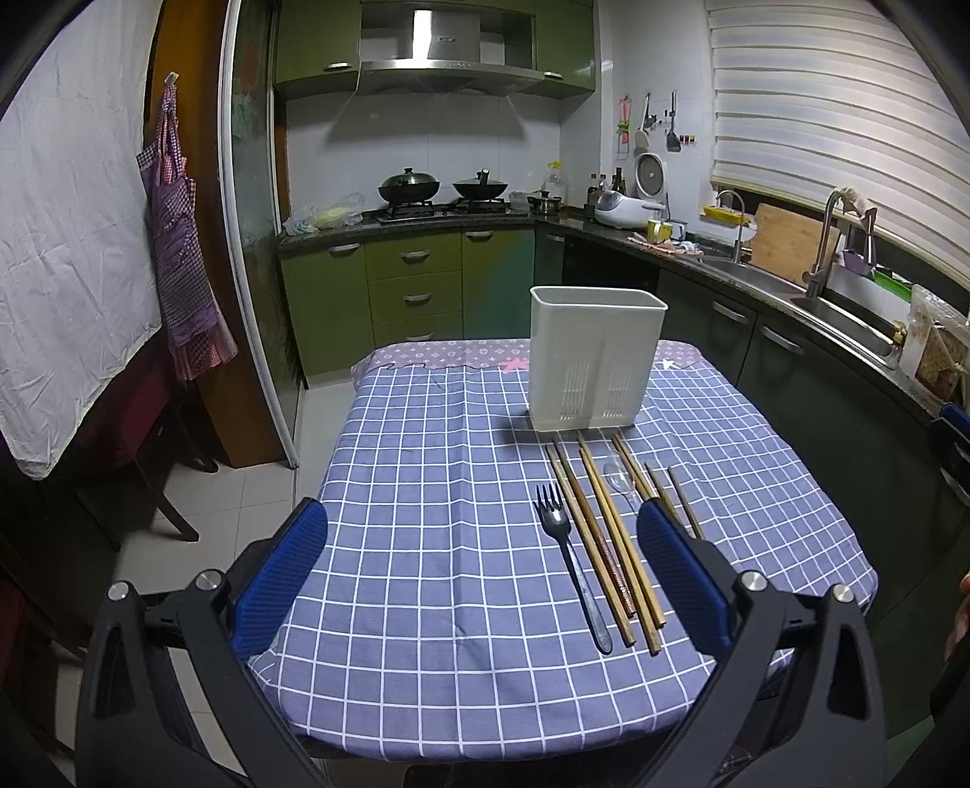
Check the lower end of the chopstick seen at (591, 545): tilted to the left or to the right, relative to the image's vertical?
To the right
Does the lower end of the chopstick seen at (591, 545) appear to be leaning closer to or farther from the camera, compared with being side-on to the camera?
Closer to the camera
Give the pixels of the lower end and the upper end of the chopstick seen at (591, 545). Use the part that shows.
(632, 645) and (546, 445)
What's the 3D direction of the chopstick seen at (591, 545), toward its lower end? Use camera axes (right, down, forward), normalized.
[0.17, 0.54, -0.83]
